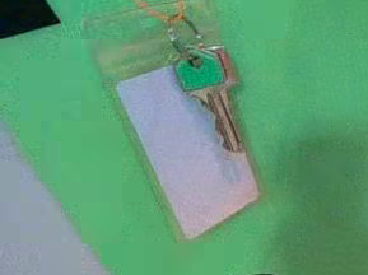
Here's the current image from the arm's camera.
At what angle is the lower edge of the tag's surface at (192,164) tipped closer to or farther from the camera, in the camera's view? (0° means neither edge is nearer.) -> farther from the camera by 10 degrees
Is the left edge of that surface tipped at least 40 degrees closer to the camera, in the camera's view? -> no
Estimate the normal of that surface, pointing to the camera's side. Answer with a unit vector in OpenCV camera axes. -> x=0.41, y=0.12, z=-0.90
